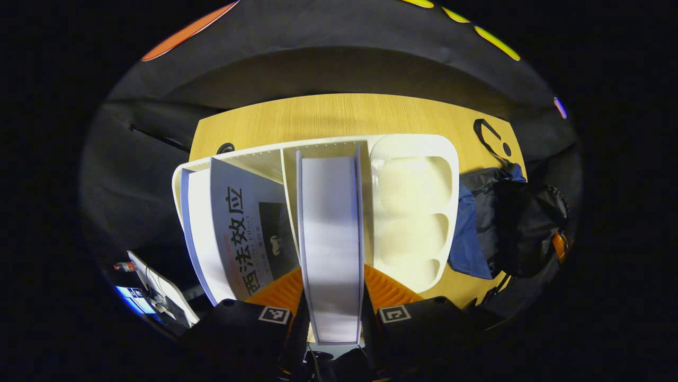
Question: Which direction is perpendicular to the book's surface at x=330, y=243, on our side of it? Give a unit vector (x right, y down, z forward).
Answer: [0.01, -0.10, -1.00]

